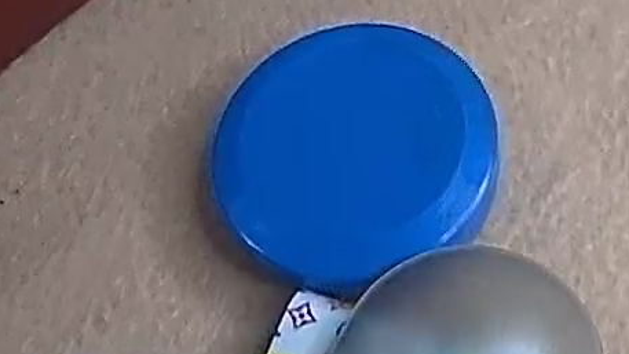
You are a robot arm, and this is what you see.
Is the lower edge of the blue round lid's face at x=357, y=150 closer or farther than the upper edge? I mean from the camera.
closer
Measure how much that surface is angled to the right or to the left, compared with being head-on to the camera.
left by 10 degrees
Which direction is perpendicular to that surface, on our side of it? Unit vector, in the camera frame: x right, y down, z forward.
(-0.20, -0.44, -0.88)
